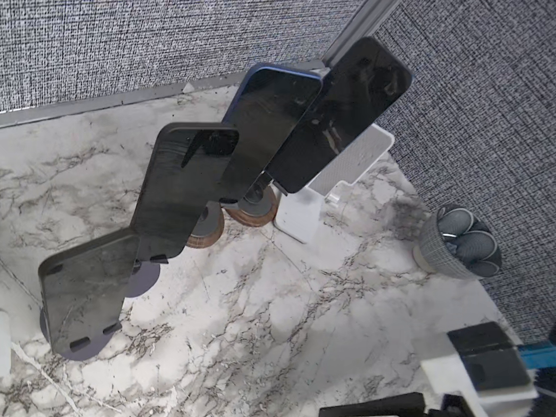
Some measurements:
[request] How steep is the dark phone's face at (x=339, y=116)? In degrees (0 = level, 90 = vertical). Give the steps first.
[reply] Normal (right, down, forward): (-0.15, 0.26, -0.95)
Up: (0.59, -0.51, -0.62)
Result: 68 degrees
